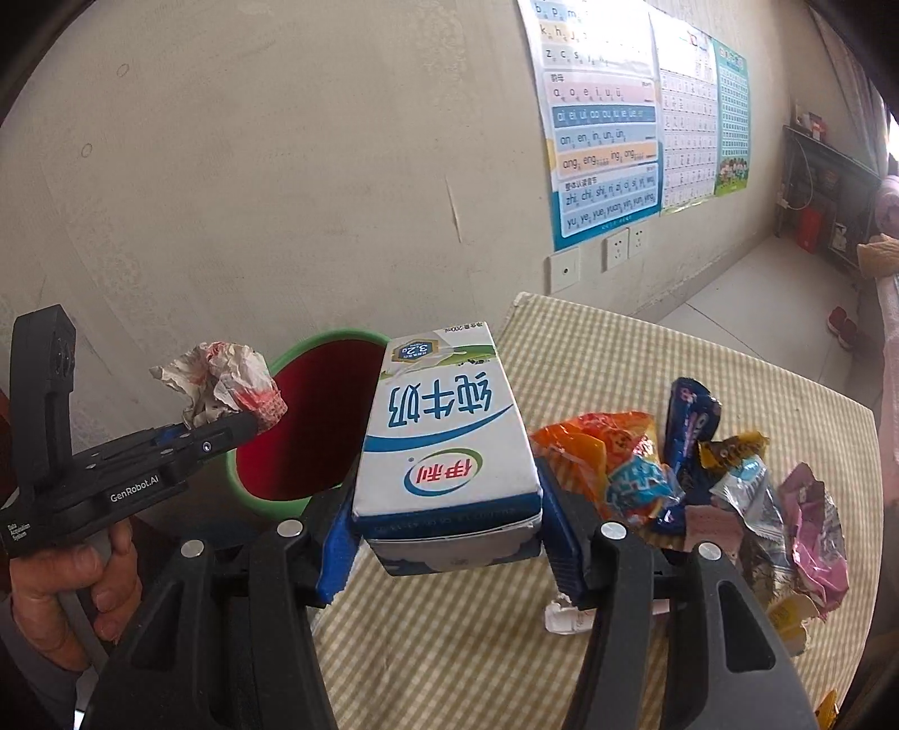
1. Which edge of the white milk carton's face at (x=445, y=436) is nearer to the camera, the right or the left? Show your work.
Normal (right, down, forward): x=-0.17, y=-0.84, z=-0.52
Result: the right edge
